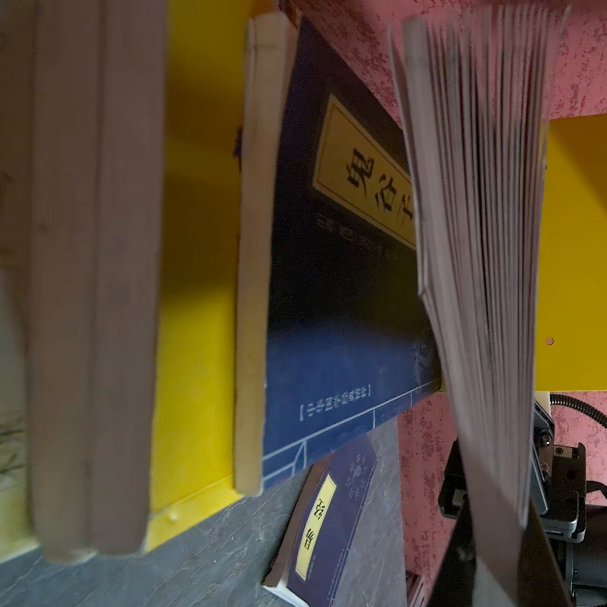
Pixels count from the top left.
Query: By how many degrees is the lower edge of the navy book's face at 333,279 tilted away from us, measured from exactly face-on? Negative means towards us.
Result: 2
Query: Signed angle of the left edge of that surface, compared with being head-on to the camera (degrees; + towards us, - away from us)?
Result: 54
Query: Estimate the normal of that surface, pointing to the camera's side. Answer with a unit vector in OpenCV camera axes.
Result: [0.77, 0.04, -0.64]
